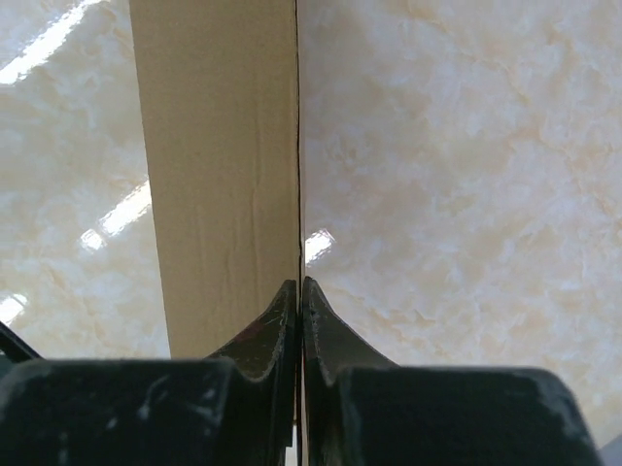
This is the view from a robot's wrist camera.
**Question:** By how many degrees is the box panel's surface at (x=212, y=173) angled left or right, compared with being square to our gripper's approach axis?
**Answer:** 0 deg.

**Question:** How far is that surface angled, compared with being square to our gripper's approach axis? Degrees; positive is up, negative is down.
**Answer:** 34

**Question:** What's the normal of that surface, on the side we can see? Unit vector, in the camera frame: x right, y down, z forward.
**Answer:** [0.02, 0.27, -0.96]

